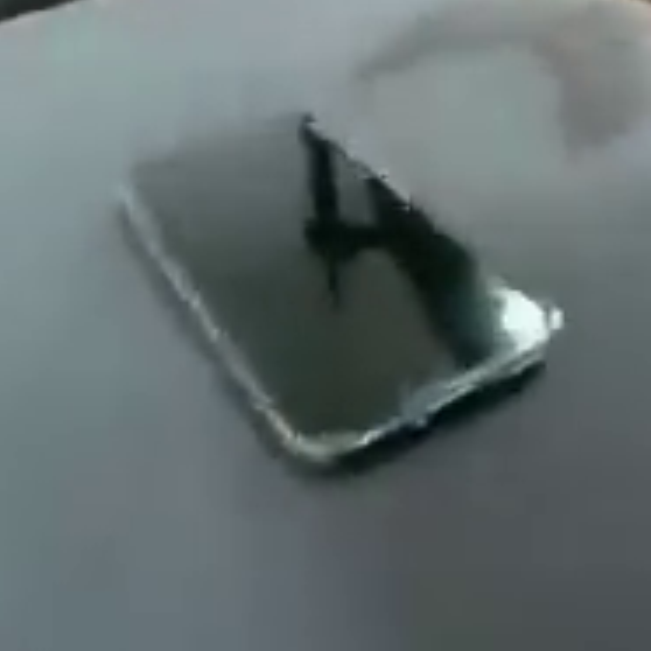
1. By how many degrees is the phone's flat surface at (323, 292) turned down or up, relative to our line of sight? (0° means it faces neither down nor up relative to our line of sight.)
50 degrees up.
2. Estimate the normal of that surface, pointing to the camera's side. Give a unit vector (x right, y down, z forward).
(-0.15, -0.72, -0.67)
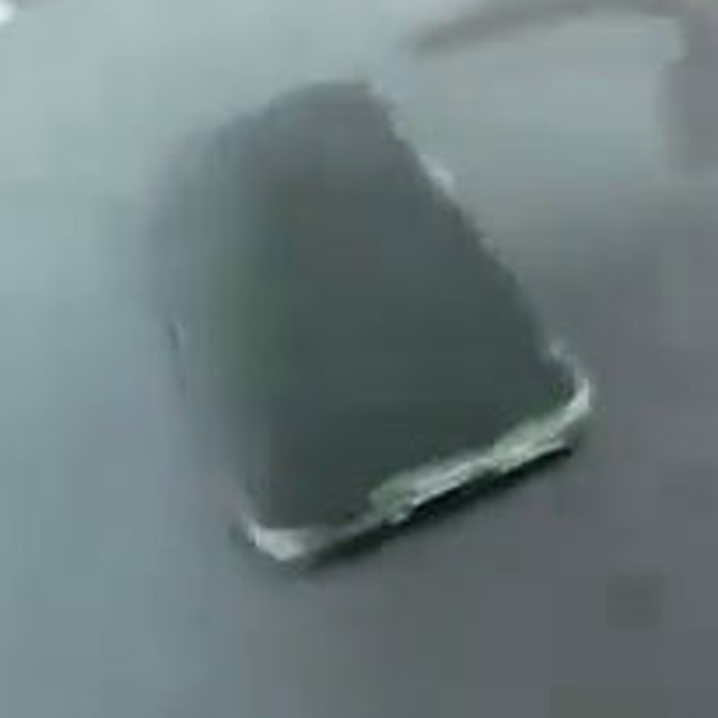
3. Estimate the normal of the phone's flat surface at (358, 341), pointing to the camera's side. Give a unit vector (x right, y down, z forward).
(-0.22, -0.62, -0.76)
